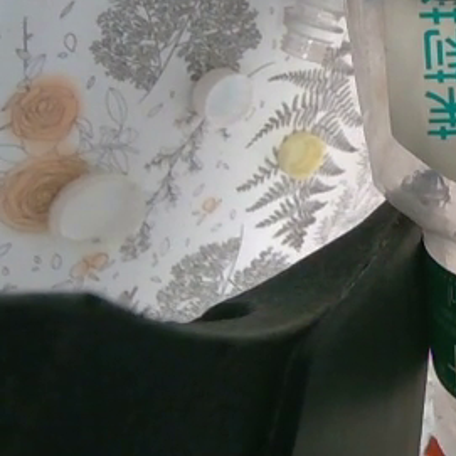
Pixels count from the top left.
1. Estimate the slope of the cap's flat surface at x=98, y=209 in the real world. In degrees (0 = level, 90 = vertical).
0°
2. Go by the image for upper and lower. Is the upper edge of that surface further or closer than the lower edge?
closer
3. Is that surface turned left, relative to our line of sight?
no
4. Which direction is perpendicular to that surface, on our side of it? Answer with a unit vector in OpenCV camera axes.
[0.60, 0.46, -0.65]
